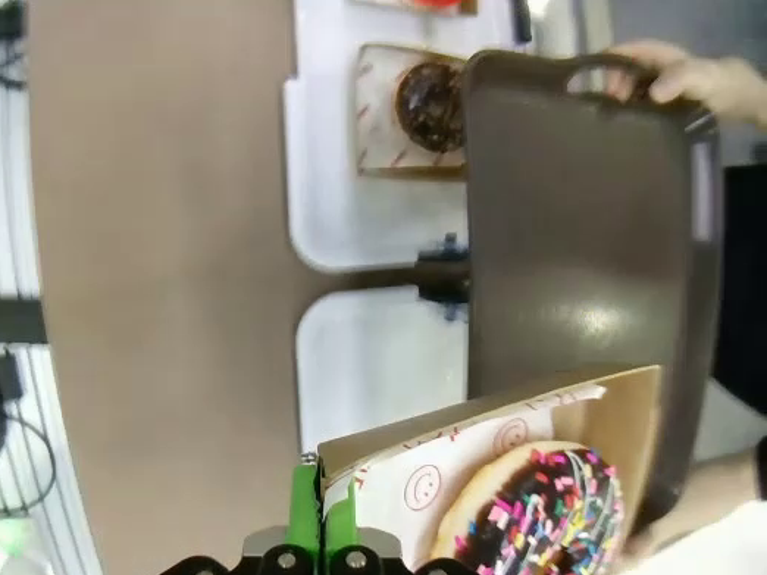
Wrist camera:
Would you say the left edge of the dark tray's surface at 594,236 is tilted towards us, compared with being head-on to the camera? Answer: Yes
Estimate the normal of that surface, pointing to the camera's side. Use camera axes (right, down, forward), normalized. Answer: [0.39, 0.12, -0.91]
